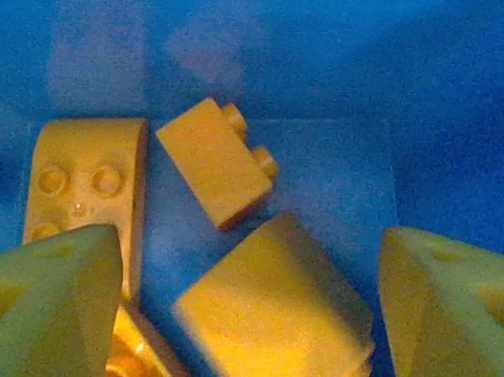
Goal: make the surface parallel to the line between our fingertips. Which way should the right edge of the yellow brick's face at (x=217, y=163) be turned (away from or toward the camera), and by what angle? Turn it away from the camera by 1 degree.
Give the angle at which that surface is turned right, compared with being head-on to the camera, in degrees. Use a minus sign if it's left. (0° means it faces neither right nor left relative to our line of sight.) -5
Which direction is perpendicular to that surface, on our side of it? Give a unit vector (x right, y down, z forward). (-0.02, -0.07, -1.00)
